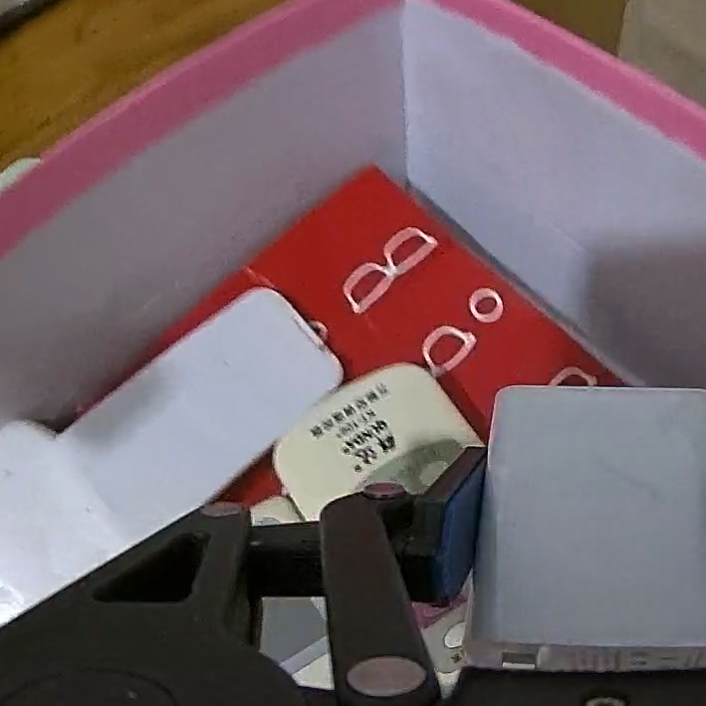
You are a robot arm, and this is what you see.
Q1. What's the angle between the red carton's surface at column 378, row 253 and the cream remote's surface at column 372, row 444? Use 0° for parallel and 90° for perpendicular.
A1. 9 degrees

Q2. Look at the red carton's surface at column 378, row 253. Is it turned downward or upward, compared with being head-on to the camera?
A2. Up

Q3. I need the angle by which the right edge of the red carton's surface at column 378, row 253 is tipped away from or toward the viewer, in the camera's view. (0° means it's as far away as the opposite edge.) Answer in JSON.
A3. {"direction": "none", "degrees": 0}

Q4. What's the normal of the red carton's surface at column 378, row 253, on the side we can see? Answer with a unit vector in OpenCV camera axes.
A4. x=-0.04, y=-0.33, z=-0.94

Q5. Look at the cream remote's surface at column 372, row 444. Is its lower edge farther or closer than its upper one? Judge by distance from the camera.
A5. Closer

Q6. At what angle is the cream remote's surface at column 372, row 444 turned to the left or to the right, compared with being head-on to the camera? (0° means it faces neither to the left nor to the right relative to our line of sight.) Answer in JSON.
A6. {"direction": "left", "degrees": 7}

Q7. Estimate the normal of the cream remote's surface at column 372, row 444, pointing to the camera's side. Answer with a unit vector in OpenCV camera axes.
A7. x=-0.13, y=-0.44, z=-0.89

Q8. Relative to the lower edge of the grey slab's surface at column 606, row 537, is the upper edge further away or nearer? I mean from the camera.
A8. Further away

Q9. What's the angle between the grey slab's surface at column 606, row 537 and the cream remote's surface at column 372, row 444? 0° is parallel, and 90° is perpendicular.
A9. 15 degrees

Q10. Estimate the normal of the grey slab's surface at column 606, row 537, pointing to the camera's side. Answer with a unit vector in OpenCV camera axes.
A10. x=-0.24, y=-0.62, z=-0.75

